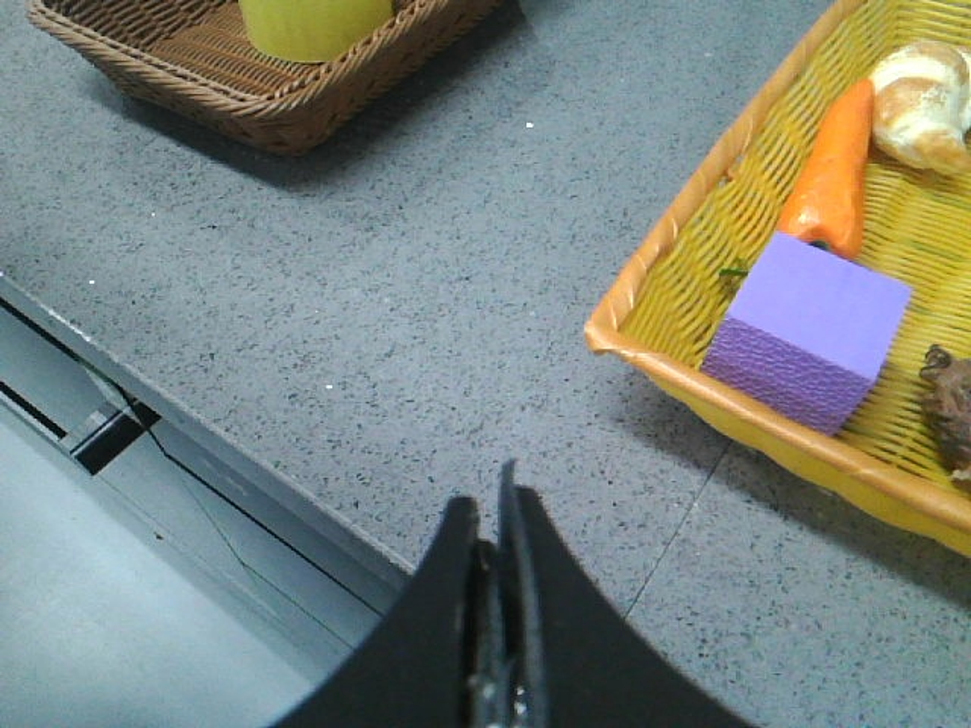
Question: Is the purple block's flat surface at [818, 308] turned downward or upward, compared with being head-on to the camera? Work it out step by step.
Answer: Normal (right, down, forward): [0.04, -0.59, -0.81]
Result: up

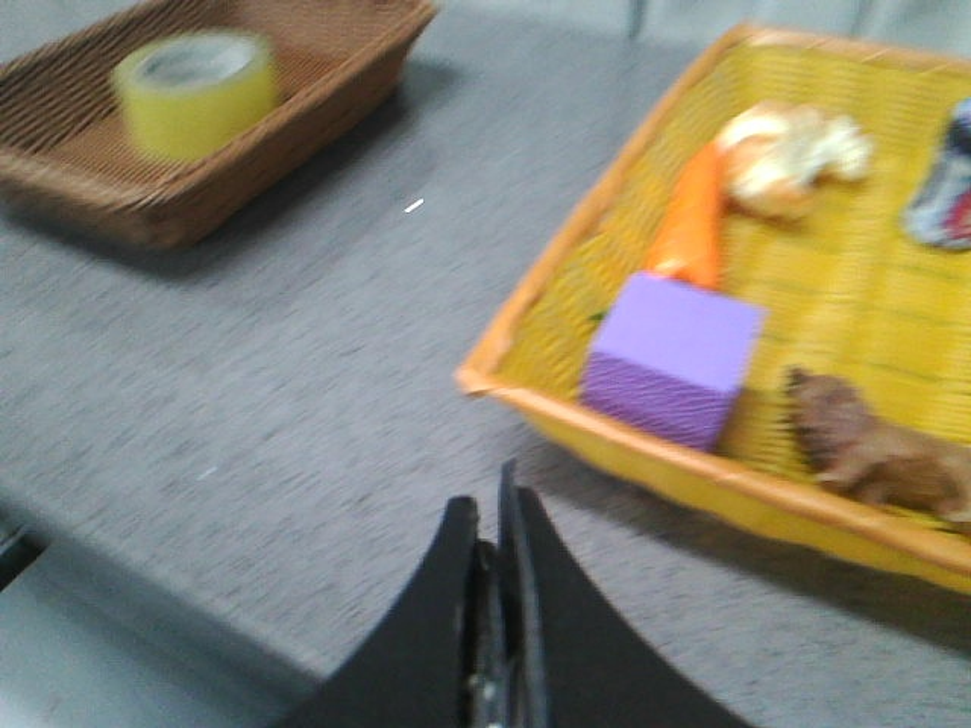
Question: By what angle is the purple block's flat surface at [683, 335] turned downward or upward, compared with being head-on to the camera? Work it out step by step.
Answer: Normal (right, down, forward): [0.04, -0.70, -0.71]
Result: 48 degrees up

